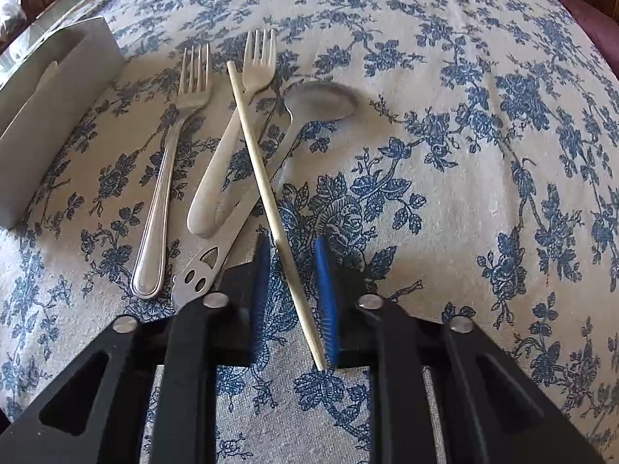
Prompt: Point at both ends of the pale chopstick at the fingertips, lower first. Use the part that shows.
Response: (324, 370) and (229, 61)

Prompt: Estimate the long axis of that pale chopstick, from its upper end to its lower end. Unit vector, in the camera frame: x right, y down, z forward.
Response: [0.32, 0.88, -0.34]

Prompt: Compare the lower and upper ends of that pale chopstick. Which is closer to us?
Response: Lower.

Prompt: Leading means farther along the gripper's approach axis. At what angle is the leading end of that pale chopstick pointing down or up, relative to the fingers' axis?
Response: Up by 41 degrees.

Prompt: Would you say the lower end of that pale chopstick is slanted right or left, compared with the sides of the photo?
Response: Right.

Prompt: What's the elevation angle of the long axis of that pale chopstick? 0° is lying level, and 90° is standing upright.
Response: 2 degrees.

